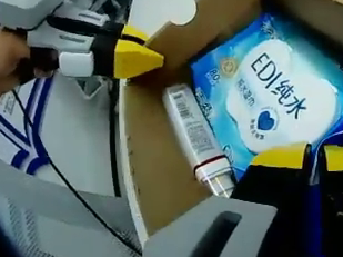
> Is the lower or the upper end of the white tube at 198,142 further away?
the upper end
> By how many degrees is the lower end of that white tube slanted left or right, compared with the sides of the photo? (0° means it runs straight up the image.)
right by 26 degrees
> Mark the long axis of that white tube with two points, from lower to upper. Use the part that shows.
228,196 and 174,85
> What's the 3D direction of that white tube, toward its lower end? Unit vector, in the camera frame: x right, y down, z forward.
(0.27, 0.78, -0.56)
